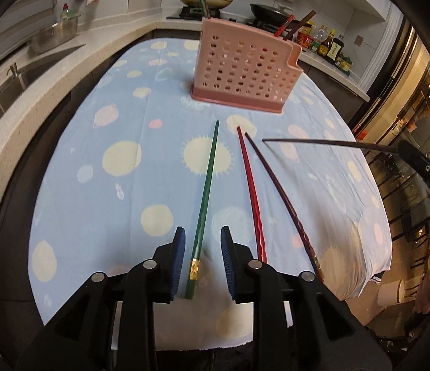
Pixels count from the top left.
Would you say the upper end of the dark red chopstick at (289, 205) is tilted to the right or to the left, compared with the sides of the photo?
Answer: Left
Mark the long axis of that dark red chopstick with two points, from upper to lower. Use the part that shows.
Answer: (245, 133) and (322, 282)
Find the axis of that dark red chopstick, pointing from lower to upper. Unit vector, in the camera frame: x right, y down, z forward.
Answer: (-0.38, -0.84, 0.38)
